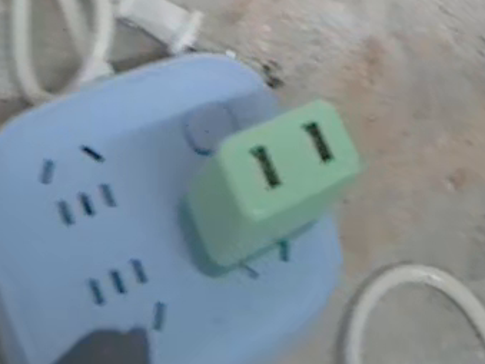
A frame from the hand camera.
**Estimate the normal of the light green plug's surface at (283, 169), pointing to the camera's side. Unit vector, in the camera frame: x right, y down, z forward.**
x=0.28, y=-0.35, z=-0.89

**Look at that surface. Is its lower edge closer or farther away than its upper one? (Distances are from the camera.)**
Closer.

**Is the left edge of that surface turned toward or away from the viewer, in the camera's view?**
Toward.

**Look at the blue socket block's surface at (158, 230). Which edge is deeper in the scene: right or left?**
Right.

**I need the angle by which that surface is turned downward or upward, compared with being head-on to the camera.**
Up by 23 degrees.

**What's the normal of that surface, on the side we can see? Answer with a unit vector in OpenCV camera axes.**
x=0.22, y=-0.42, z=-0.88

